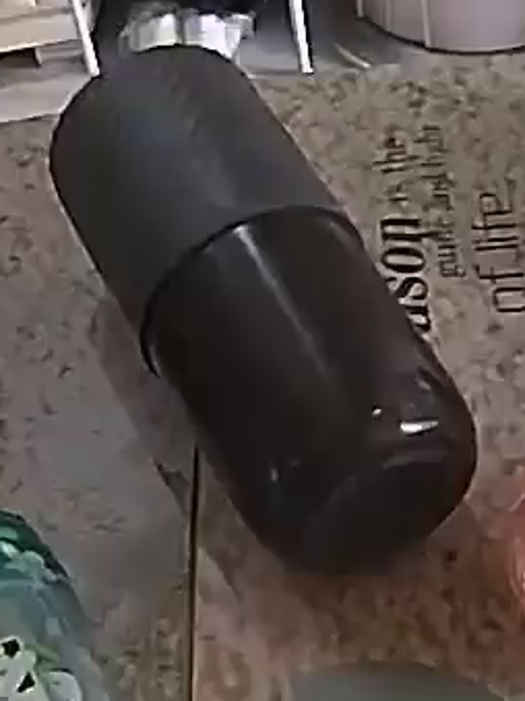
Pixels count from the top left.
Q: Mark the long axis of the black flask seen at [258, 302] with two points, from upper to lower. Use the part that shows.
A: [117, 54] and [403, 550]
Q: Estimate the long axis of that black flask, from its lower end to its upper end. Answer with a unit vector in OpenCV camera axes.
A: x=-0.41, y=-0.73, z=0.55
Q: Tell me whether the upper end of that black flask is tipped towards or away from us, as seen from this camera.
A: away from us
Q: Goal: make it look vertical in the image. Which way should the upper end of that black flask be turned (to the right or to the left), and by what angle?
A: turn it to the right by 30 deg
